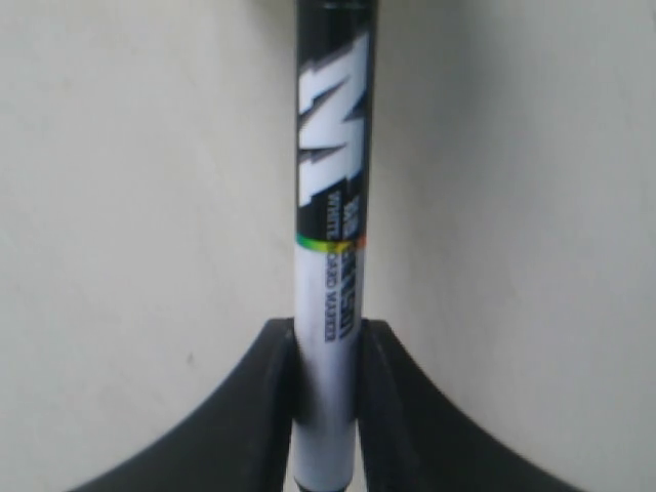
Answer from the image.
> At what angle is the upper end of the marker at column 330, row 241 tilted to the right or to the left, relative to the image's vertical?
2° right
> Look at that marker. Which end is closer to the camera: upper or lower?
upper
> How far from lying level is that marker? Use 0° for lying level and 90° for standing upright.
0°
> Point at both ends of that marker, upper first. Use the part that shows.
column 338, row 0 and column 322, row 491
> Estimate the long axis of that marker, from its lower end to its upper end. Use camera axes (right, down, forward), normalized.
x=0.03, y=-0.93, z=-0.36
